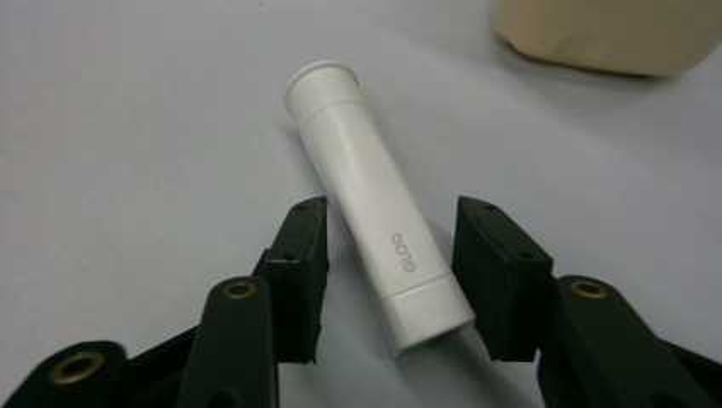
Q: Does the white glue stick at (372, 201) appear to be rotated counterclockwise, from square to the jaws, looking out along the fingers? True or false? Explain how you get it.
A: Ends: upper (308, 66); lower (437, 337)
Axis, lower to upper (right, down, forward): (-0.37, -0.81, 0.45)
Fingers: (-0.01, -0.31, 0.95)
Result: true
